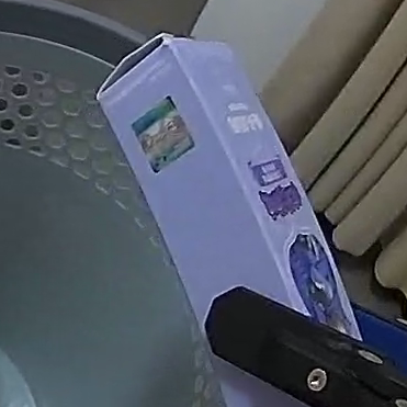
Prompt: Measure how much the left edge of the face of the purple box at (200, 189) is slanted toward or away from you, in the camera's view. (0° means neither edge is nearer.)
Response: 21 degrees away from me

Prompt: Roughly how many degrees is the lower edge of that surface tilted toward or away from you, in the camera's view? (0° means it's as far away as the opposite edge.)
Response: 4 degrees away from me

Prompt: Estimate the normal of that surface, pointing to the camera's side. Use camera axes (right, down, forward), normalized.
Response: (-0.35, 0.09, -0.93)

